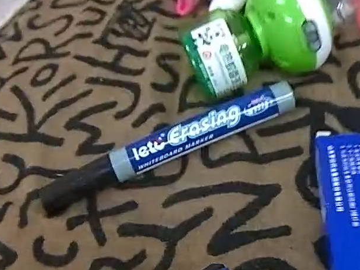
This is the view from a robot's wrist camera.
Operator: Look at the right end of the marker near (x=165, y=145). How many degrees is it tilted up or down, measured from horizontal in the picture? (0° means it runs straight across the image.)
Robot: 24° up
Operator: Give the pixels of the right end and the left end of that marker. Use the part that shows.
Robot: (x=294, y=93) and (x=41, y=203)
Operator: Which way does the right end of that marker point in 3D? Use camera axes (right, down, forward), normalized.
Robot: x=0.93, y=-0.38, z=0.02
